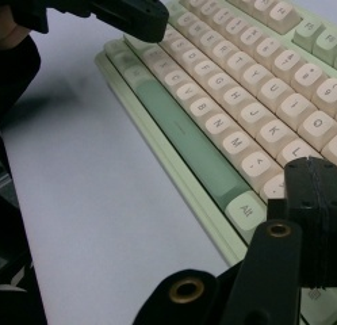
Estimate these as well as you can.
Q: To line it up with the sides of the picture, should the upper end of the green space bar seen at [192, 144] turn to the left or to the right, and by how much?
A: Turn it to the right by 38 degrees.
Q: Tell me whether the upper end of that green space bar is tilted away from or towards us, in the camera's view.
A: Away from us.
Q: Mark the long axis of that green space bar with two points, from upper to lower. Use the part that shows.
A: [143, 82] and [236, 200]
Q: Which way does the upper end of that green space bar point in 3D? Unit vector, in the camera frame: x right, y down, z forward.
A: x=-0.39, y=-0.61, z=0.69
